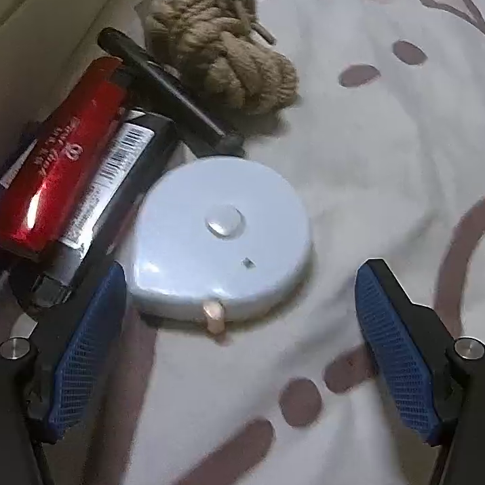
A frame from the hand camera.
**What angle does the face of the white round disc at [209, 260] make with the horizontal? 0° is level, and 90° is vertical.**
1 degree

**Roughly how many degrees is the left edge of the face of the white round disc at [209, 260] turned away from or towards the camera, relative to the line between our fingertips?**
5 degrees towards the camera

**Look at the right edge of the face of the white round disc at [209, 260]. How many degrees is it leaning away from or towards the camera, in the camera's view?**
1 degree away from the camera

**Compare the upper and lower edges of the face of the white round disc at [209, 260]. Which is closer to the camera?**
the lower edge

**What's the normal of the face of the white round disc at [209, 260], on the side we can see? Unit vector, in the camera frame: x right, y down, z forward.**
(0.08, -0.47, -0.88)

